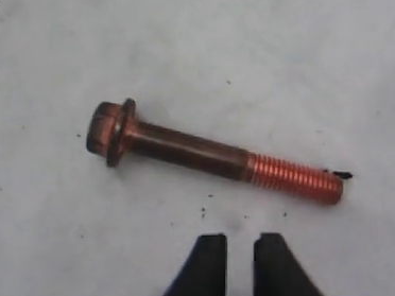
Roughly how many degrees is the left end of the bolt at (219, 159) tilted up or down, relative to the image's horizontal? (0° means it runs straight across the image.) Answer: 14 deg up.
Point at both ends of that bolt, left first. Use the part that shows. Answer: (88, 126) and (348, 192)
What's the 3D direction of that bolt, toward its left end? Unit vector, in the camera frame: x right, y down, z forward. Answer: (-0.97, -0.25, 0.01)
